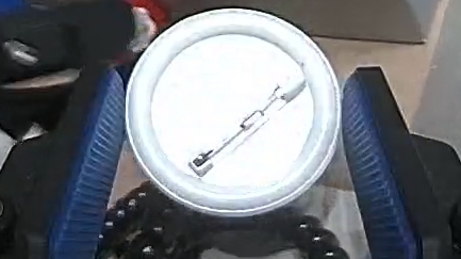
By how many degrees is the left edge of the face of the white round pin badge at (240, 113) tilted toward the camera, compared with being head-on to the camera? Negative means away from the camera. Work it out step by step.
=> Normal (right, down, forward): (-0.01, -0.15, -0.99)
Result: 0
